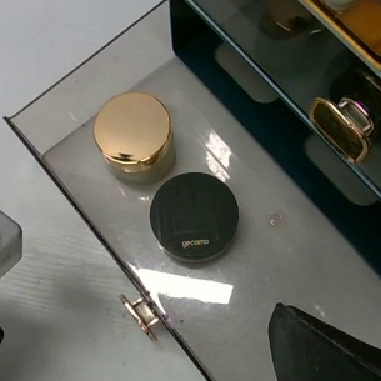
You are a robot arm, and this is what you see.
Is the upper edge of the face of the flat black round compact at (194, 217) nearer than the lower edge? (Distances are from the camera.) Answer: No
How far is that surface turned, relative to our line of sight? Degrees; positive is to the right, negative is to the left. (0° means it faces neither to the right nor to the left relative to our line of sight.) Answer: 1
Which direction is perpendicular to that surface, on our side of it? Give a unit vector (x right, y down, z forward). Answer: (0.01, -0.32, -0.95)
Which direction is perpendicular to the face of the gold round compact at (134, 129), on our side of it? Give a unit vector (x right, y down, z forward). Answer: (0.01, -0.30, -0.95)
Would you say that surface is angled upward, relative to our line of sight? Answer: Yes
